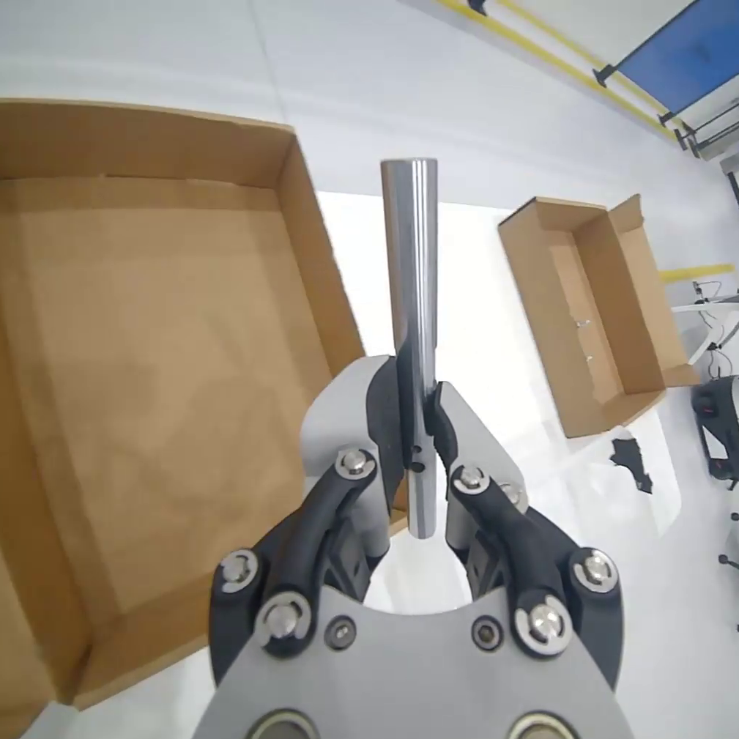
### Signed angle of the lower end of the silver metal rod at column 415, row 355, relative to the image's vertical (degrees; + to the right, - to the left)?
2

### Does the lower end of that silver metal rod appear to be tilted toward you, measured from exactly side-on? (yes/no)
No.

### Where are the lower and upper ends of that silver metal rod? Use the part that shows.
column 420, row 537 and column 409, row 158

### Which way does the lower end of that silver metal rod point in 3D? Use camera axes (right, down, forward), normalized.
x=0.09, y=0.90, z=0.42

